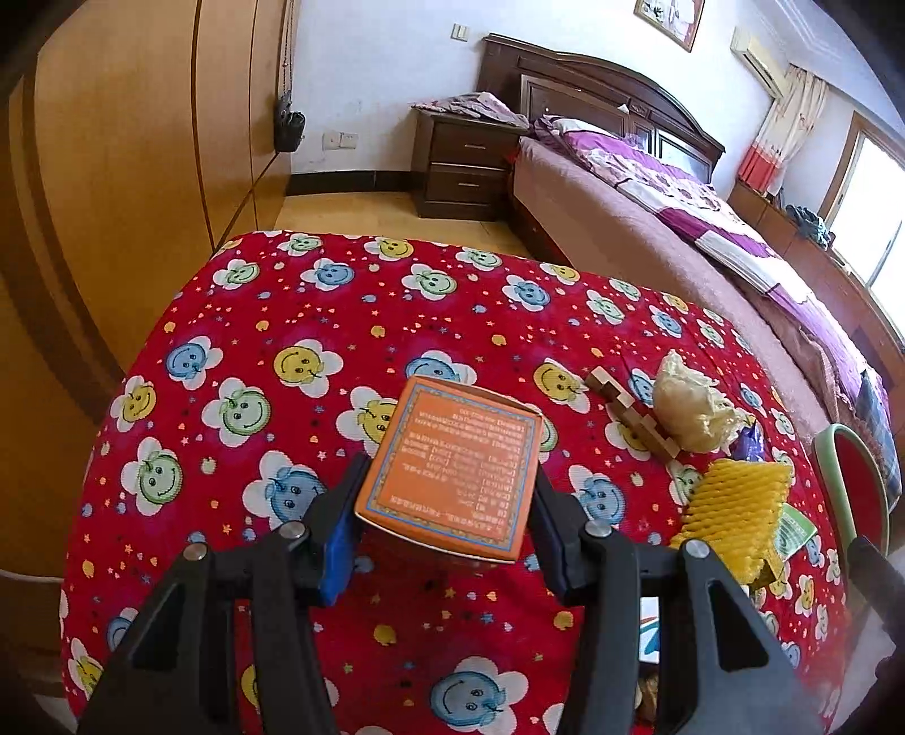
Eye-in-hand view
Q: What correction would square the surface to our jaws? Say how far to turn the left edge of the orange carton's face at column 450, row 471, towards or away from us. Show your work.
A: Normal (right, down, forward): (0.12, -0.58, -0.80)
Line between the fingertips: (1.00, 0.01, 0.03)
Result: Turn it 6° away from us
